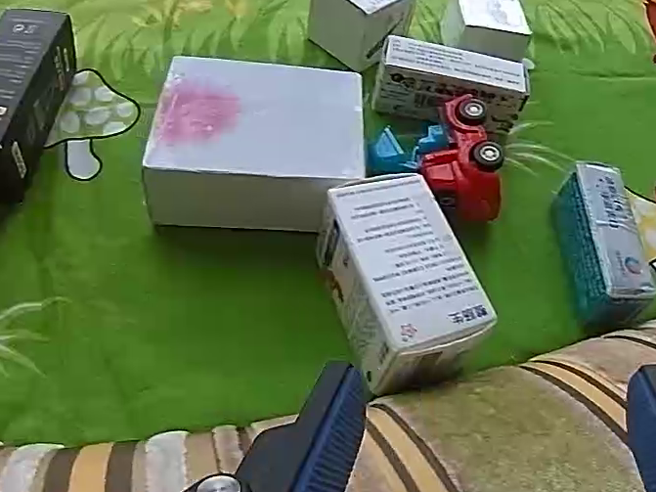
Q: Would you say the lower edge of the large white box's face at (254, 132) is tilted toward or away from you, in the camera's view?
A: toward
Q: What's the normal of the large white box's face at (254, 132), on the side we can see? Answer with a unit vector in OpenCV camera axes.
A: (0.10, -0.54, -0.83)
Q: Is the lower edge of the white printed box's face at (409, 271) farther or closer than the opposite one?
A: closer
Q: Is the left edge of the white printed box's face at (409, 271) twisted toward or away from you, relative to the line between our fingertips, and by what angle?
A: toward by 20 degrees
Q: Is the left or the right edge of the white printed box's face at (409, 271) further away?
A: right
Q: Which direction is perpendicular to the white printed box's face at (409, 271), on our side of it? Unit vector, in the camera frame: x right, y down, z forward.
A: (0.14, -0.54, -0.83)
